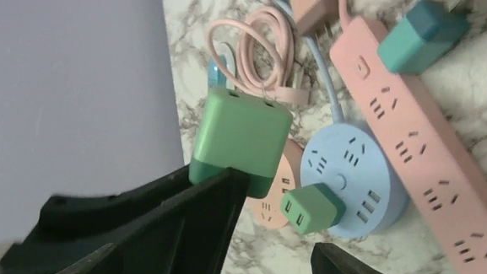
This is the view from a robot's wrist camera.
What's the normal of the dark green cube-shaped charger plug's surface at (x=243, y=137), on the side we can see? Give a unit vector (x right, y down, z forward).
(0.13, 0.15, -0.98)
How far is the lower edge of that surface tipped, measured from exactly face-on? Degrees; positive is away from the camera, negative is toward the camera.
9
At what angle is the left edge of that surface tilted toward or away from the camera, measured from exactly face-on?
Toward by 8 degrees.
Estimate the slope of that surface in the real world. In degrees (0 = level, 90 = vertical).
64 degrees.
